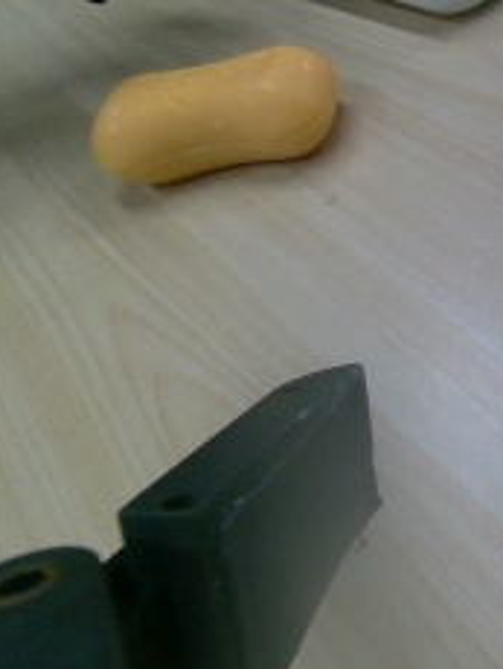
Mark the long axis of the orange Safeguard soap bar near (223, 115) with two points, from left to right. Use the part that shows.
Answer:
(87, 143) and (342, 90)
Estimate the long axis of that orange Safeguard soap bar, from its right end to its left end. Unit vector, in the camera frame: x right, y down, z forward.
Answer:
x=-0.86, y=0.20, z=0.48
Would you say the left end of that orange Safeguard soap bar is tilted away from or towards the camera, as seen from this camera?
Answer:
Away from the camera.
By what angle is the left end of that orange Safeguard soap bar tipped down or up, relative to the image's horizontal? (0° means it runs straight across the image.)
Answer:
Down by 12 degrees.
